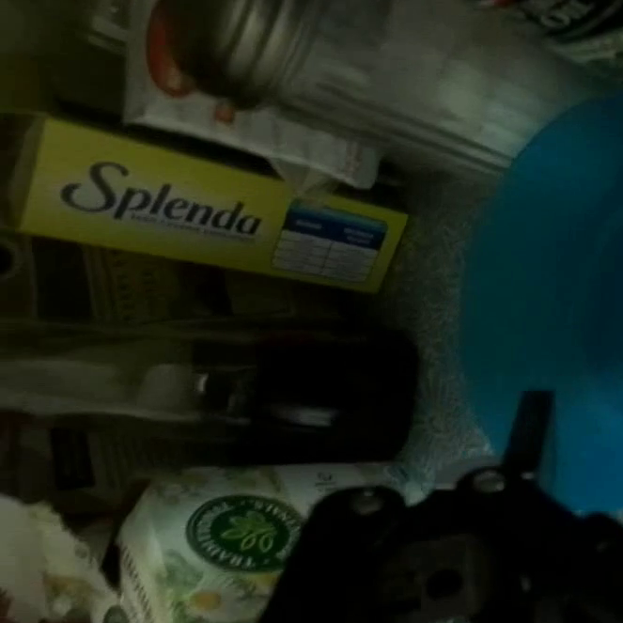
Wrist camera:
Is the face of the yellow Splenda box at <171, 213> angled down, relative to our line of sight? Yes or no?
Yes

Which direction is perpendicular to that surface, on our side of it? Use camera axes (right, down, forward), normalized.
[0.22, 0.49, -0.84]

